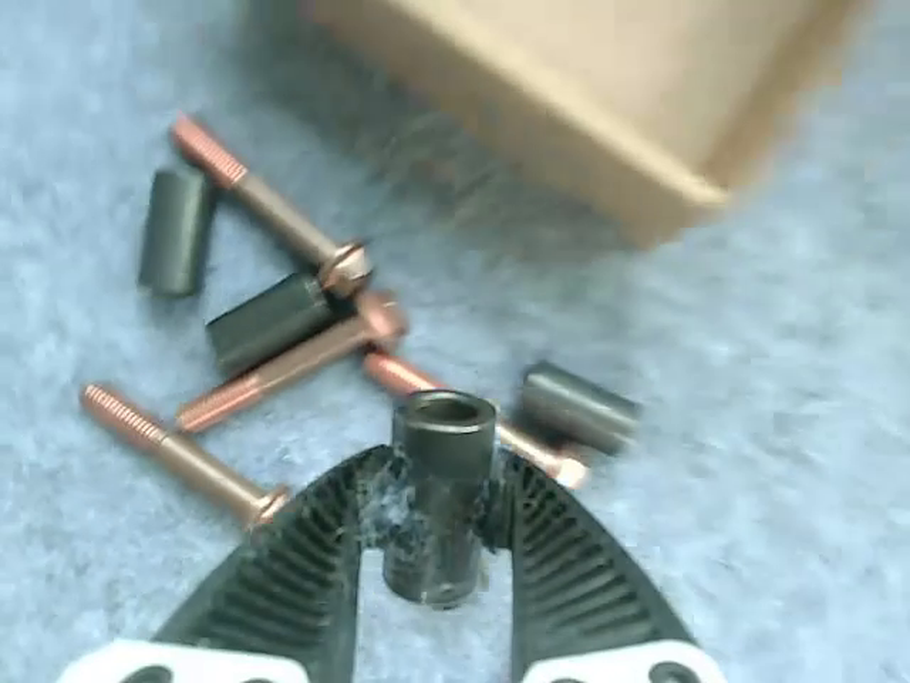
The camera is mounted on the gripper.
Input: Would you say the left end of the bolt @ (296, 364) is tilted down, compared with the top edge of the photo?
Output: Yep.
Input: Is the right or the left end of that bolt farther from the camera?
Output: The left end.
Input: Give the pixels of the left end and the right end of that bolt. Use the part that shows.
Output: (180, 426) and (401, 308)
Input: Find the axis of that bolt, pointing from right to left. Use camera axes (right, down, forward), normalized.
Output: [-0.88, 0.46, 0.15]
